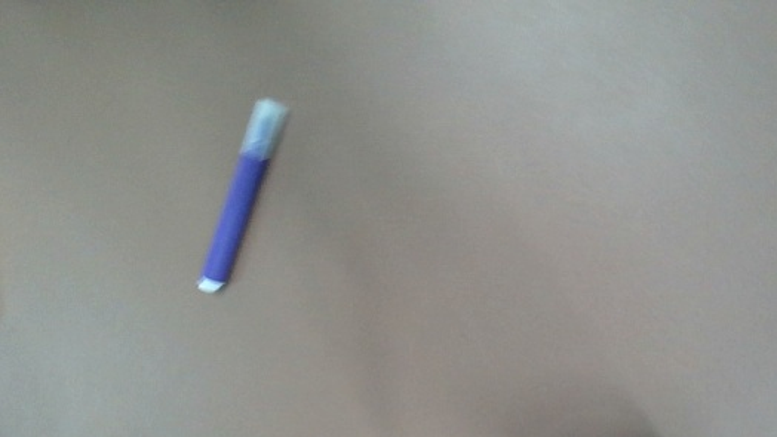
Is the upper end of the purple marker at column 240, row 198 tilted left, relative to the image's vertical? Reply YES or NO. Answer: NO
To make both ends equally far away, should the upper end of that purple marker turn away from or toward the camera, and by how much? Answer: turn it 10 degrees away from the camera
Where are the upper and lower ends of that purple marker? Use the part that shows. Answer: column 273, row 100 and column 209, row 293
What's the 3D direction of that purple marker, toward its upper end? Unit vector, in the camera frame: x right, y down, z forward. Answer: x=0.39, y=-0.92, z=-0.10
